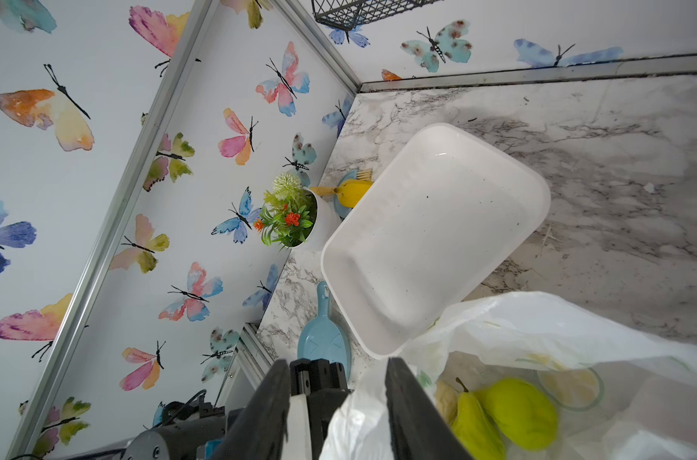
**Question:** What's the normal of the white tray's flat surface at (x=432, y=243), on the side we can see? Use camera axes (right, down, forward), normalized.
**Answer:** x=-0.57, y=-0.27, z=-0.77

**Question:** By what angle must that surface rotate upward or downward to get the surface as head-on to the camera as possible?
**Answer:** Turn it downward by 14 degrees

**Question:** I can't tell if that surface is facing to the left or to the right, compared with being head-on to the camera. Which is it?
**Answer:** To the left

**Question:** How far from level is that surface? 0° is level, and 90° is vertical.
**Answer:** 1 degree

